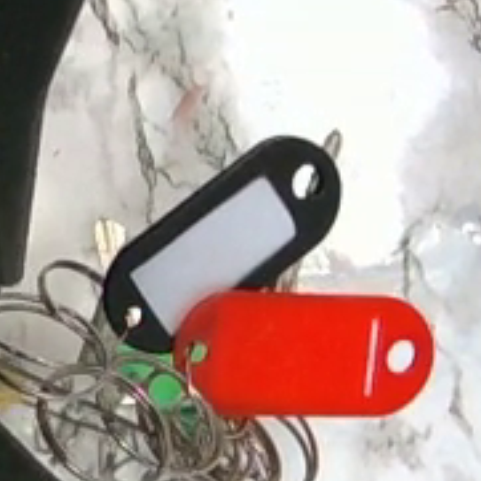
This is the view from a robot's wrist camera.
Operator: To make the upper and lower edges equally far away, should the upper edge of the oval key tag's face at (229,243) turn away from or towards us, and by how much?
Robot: Turn it away from us by 8 deg.
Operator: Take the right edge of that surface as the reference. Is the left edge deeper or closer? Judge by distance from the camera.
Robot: Closer.
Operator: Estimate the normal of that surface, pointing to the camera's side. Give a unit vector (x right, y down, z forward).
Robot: (0.36, 0.13, -0.92)
